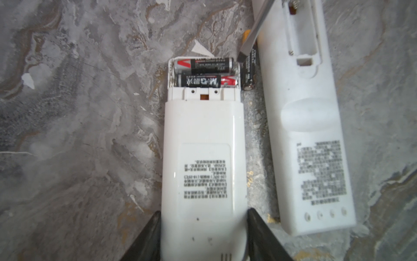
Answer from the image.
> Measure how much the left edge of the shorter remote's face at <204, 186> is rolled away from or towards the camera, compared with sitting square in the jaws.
Towards the camera by 1 degree.
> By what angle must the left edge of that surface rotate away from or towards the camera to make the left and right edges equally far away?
Turn it away from the camera by 2 degrees.
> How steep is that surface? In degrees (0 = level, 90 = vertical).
3 degrees.
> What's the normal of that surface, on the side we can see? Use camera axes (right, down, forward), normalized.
[0.06, -0.16, -0.98]
